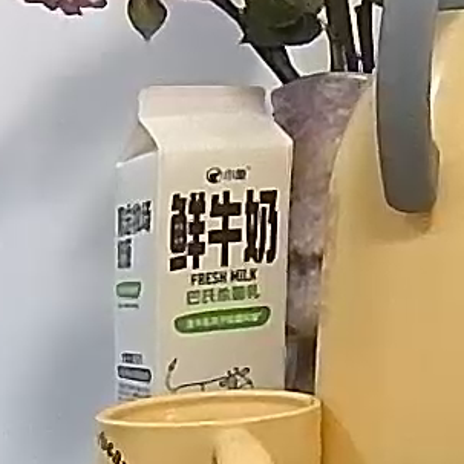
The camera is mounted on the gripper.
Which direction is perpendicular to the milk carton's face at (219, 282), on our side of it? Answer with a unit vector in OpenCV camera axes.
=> [0.34, -0.05, -0.94]
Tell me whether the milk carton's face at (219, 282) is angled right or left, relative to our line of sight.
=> Right
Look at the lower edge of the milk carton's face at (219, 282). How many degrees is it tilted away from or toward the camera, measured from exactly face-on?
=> Toward the camera by 1 degree
